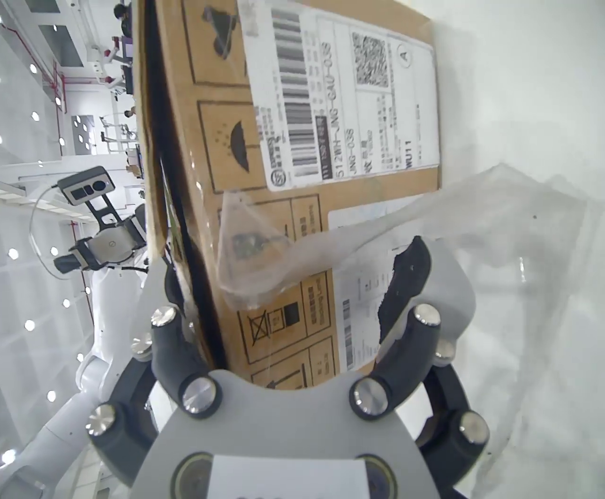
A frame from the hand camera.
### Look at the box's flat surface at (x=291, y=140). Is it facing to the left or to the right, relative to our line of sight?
Right

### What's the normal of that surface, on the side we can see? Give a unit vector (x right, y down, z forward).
x=0.49, y=0.16, z=-0.86

